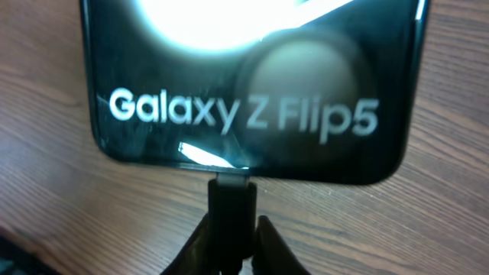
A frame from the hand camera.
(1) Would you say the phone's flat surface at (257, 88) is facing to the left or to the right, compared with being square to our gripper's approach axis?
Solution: Left.
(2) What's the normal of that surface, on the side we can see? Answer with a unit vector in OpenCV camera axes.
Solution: (-0.16, 0.19, -0.97)
